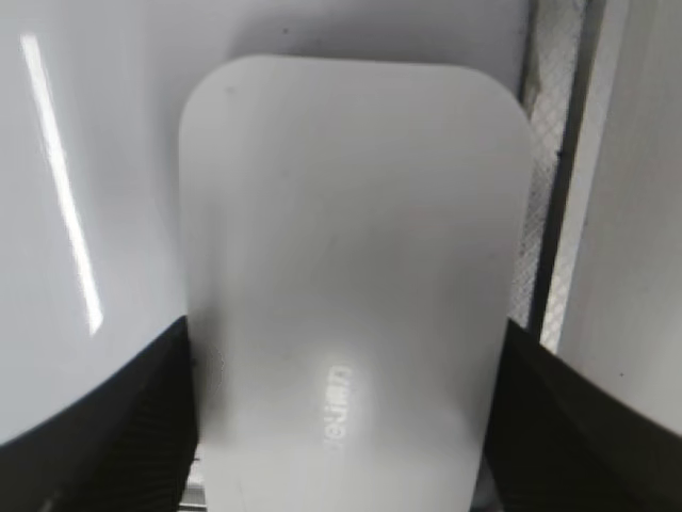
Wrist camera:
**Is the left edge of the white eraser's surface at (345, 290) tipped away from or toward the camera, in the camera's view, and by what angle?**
2 degrees away from the camera

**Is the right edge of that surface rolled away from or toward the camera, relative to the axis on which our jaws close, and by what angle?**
4 degrees toward the camera

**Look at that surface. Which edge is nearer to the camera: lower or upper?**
The upper edge

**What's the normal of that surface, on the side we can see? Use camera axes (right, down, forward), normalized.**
(-0.04, 0.36, -0.93)

